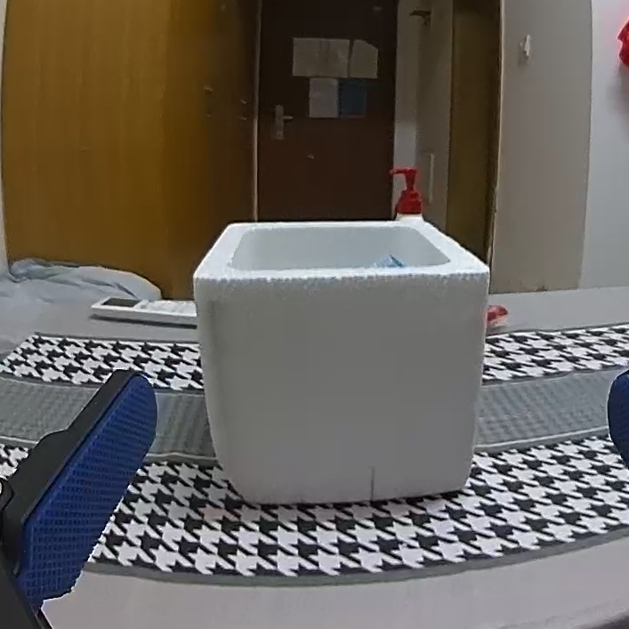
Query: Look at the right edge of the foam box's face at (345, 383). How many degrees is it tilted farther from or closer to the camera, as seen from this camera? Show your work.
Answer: Normal (right, down, forward): (0.04, 0.33, -0.94)
Result: 6 degrees farther from the camera
